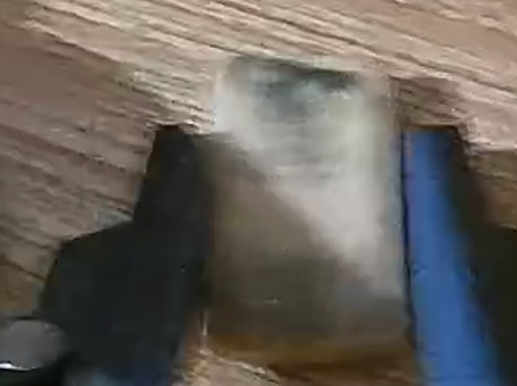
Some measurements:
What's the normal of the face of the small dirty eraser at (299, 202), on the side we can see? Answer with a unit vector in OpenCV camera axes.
x=-0.04, y=-0.35, z=-0.94
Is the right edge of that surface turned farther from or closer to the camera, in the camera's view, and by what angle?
0 degrees
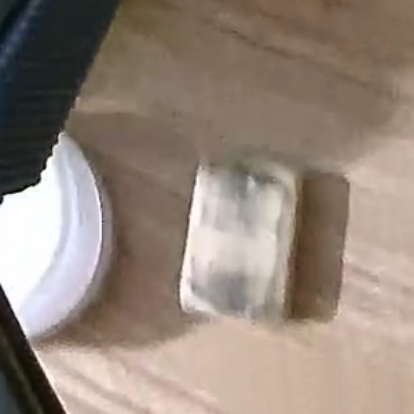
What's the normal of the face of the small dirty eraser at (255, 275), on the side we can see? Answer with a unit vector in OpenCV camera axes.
x=-0.15, y=-0.22, z=-0.96
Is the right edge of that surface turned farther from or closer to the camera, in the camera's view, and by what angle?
closer by 6 degrees
